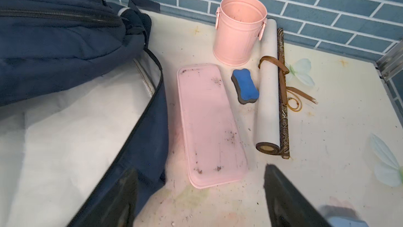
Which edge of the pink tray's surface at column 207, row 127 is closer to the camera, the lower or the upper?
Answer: lower
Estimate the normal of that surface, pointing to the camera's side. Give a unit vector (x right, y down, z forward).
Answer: x=0.08, y=-0.45, z=-0.89
